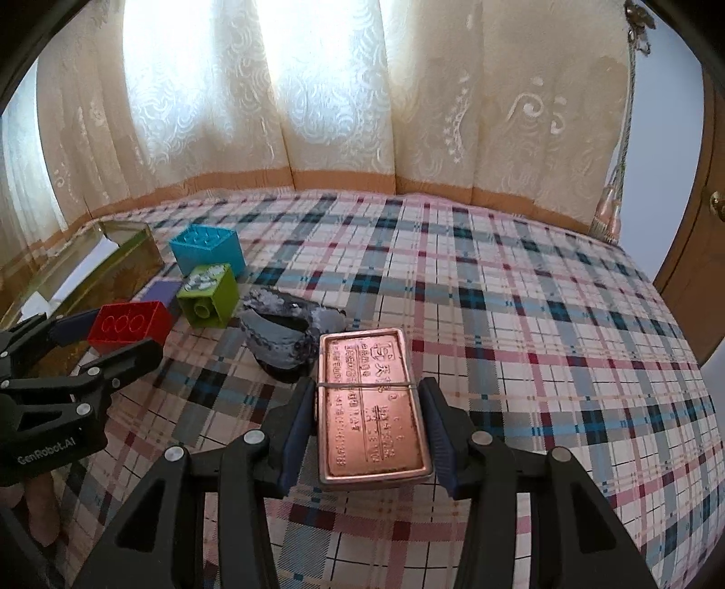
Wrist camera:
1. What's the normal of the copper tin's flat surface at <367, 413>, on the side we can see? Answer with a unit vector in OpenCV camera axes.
(-0.03, -0.73, -0.68)
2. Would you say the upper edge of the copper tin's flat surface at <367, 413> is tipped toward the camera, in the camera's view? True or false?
false
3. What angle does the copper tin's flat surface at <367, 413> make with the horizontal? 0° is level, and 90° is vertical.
2 degrees
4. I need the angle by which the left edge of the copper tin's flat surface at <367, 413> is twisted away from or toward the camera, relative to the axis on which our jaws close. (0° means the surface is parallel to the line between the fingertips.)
away by 2 degrees
